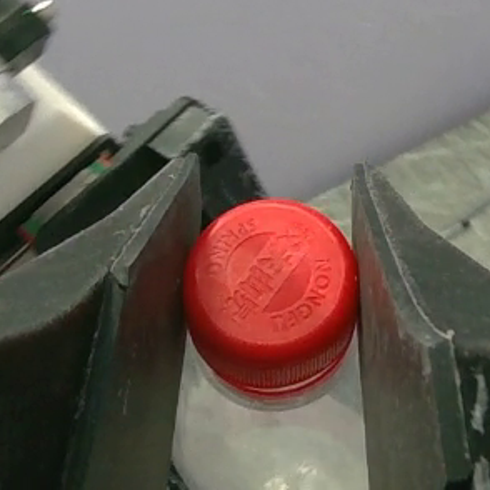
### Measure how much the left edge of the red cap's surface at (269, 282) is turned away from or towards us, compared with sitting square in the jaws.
away by 5 degrees

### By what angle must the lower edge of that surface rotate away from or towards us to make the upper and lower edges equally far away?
turn it away from us by 20 degrees

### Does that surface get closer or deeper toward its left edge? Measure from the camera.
deeper

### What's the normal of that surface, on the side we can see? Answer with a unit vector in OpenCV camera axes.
[-0.16, -0.39, -0.91]

